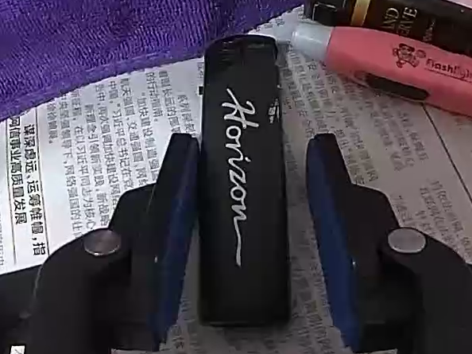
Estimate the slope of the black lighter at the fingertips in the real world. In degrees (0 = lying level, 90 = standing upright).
9°.
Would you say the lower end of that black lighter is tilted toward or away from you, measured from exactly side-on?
Toward.
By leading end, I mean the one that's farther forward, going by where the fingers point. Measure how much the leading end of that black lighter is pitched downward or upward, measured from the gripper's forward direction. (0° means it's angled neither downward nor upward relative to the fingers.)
Up by 41°.
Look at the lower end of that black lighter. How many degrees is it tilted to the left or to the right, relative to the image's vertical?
0°.
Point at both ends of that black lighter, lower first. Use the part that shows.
<245, 326> and <246, 35>
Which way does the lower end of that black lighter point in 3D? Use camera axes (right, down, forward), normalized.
[-0.01, 0.96, -0.27]
